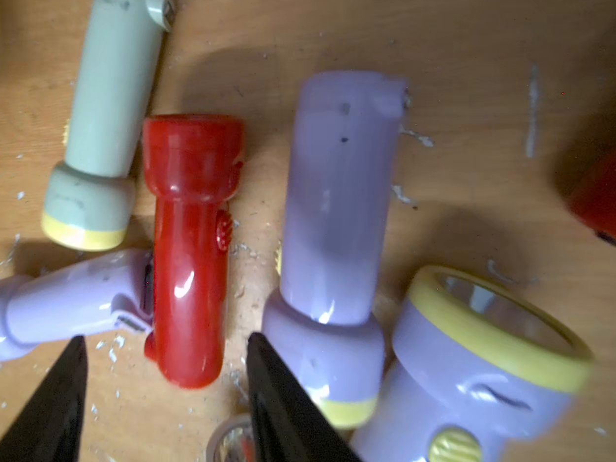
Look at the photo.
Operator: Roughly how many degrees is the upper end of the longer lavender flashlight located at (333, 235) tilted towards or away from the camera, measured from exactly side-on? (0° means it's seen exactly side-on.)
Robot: 15° towards
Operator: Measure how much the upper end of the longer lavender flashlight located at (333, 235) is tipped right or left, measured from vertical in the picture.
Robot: 5° right
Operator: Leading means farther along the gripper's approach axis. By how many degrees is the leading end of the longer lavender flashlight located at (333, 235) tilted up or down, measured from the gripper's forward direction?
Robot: 68° up
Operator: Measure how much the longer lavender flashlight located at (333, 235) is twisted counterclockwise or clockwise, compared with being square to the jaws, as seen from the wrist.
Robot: 3° clockwise
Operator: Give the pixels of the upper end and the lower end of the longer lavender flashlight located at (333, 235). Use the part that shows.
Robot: (348, 70) and (316, 418)
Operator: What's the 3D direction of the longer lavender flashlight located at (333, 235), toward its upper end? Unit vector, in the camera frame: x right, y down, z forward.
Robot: x=0.12, y=-0.97, z=-0.22
